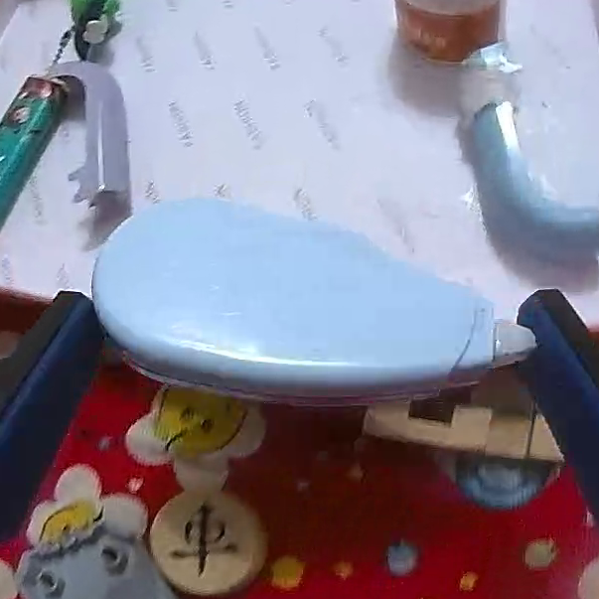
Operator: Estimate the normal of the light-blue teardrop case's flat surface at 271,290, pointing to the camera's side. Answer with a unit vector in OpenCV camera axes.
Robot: x=0.00, y=-0.47, z=-0.88
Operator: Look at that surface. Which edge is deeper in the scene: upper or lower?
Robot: The upper edge
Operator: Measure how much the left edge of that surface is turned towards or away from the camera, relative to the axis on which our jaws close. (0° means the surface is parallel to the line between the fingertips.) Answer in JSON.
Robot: {"direction": "towards", "degrees": 1}
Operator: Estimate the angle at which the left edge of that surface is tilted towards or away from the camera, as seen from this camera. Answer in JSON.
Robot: {"direction": "away", "degrees": 2}
